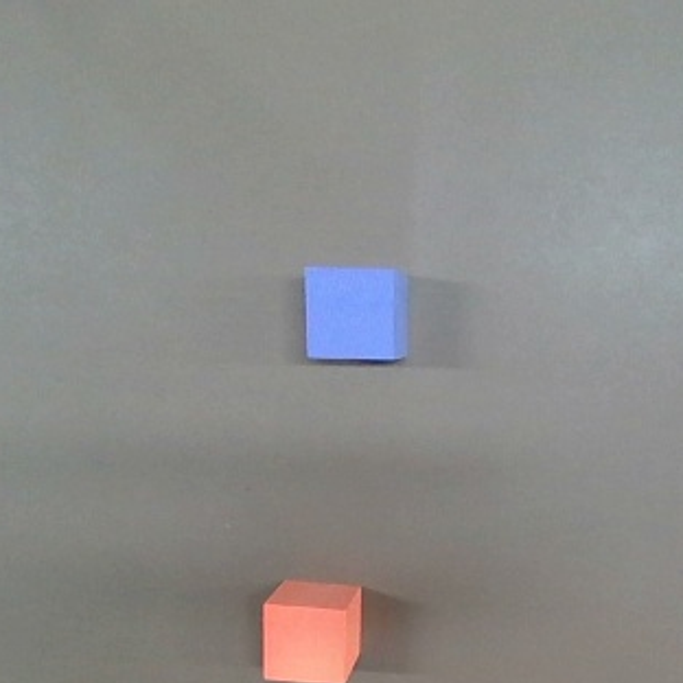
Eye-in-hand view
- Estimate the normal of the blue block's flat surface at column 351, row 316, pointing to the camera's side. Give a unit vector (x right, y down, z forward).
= x=-0.24, y=0.06, z=-0.97
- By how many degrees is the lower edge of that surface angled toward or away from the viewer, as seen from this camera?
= 2° away from the viewer.
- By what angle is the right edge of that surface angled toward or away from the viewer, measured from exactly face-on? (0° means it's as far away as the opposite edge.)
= 13° toward the viewer.
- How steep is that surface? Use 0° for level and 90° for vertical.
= 2°.
